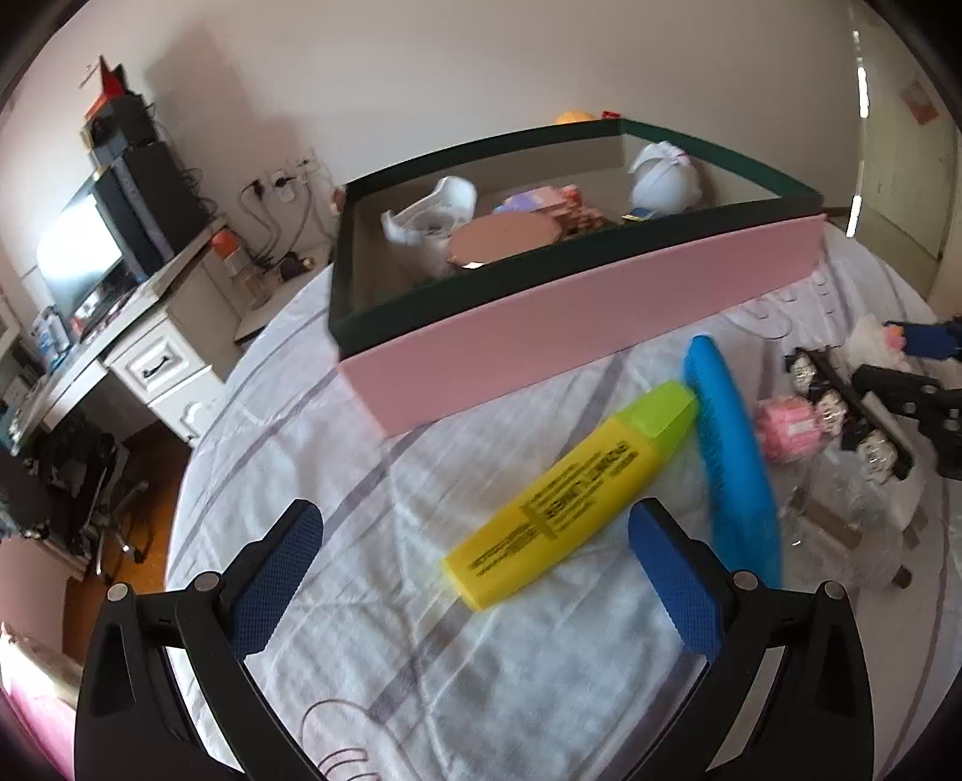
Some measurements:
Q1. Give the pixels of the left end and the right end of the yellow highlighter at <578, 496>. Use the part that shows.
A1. <457, 592> and <686, 387>

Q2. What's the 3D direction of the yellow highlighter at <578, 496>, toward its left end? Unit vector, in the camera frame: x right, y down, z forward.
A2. (-0.78, 0.57, -0.24)

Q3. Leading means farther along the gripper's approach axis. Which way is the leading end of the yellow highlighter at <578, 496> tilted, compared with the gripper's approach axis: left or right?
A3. right

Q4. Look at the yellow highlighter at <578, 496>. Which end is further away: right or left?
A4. right

